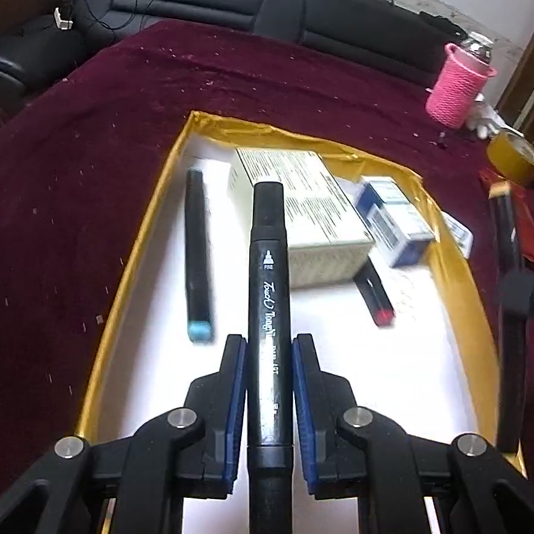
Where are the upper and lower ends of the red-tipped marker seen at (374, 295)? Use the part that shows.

(359, 263) and (388, 327)

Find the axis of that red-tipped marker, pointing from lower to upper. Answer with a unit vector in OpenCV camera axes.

x=-0.25, y=-0.80, z=0.54

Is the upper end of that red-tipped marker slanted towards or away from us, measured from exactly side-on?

away

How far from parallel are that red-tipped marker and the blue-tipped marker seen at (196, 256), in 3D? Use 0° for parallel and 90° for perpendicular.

7°

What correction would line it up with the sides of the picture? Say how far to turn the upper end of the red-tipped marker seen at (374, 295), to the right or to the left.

turn it 24° right

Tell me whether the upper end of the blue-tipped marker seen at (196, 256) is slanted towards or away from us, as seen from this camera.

away

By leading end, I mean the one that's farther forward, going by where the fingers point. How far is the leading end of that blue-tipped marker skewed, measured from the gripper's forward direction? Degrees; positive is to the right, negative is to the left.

-11

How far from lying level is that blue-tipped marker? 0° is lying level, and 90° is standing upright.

1°

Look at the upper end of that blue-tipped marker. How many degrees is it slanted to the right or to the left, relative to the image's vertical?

2° left

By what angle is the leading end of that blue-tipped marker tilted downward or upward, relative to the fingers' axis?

33° up

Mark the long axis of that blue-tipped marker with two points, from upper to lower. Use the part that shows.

(194, 167) and (201, 344)

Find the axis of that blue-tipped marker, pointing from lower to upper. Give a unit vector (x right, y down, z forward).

x=-0.15, y=-0.77, z=0.62

